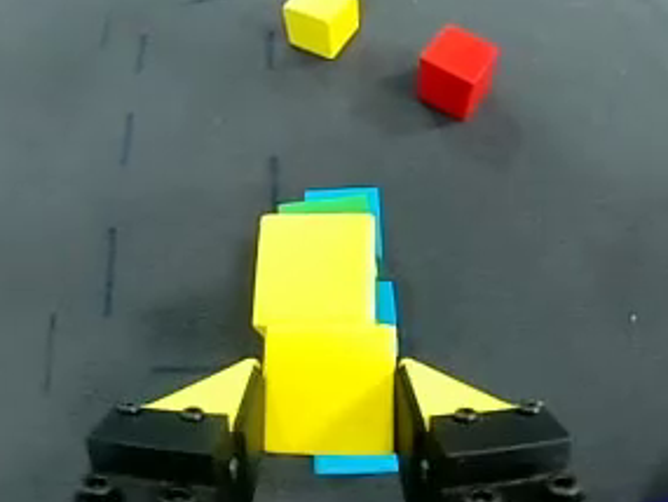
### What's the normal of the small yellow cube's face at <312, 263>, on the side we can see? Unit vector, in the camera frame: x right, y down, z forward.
(-0.05, -0.36, -0.93)

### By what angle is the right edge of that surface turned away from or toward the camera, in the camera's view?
5° toward

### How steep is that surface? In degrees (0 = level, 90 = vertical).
1°

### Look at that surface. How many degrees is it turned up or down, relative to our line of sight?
20° up

